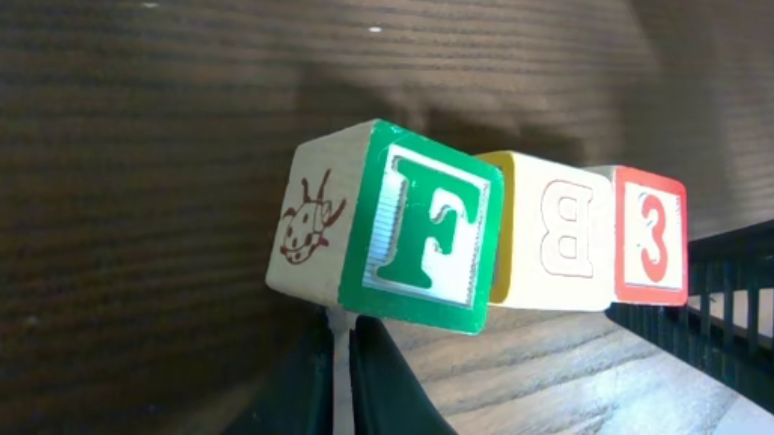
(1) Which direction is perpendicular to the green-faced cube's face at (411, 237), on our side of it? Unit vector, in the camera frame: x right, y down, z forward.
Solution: x=0.48, y=-0.01, z=-0.88
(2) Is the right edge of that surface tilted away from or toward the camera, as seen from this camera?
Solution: Away.
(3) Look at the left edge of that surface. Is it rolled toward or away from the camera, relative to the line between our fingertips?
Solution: Toward.
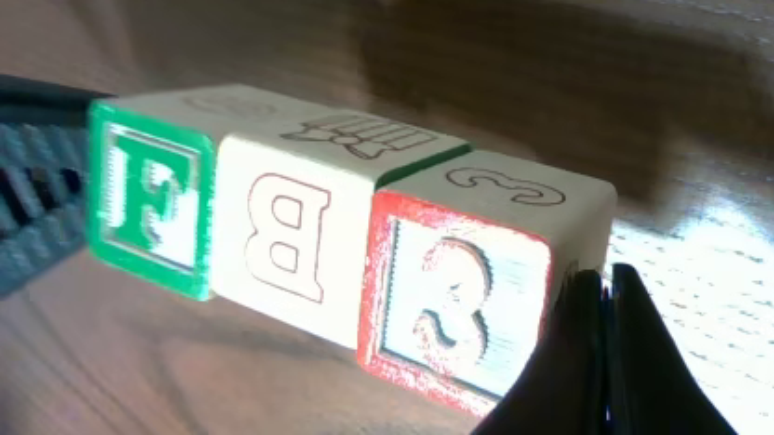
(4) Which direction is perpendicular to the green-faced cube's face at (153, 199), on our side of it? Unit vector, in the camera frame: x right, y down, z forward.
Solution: x=-0.60, y=0.21, z=-0.77
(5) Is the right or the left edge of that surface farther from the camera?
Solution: Left.
